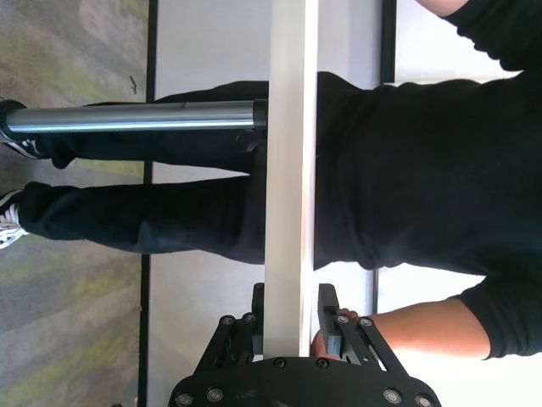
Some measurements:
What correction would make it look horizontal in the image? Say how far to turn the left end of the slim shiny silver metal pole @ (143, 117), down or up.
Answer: turn it 2 deg up
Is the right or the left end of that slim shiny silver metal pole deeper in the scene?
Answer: the left end
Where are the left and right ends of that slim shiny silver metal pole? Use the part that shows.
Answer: (5, 123) and (254, 113)
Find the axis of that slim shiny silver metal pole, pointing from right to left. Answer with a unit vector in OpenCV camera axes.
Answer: [-0.98, -0.02, 0.20]
